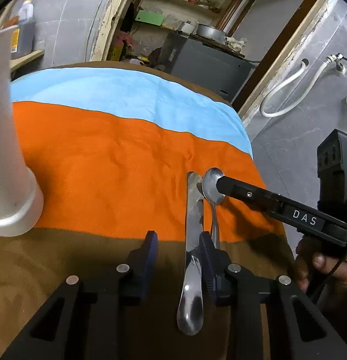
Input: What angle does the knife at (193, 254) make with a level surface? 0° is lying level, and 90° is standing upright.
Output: 7°.
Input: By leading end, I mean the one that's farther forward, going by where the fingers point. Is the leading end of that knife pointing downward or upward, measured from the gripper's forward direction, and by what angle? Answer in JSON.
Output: {"direction": "up", "degrees": 32}
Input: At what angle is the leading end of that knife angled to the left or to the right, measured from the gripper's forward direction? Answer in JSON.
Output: {"direction": "right", "degrees": 6}
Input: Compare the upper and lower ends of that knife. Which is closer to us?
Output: The lower end.
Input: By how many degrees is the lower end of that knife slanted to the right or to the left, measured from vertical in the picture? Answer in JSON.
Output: {"direction": "left", "degrees": 3}
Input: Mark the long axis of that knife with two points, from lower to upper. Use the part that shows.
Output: (187, 335) and (195, 171)
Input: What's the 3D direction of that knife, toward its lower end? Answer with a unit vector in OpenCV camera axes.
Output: (-0.10, 0.68, -0.72)
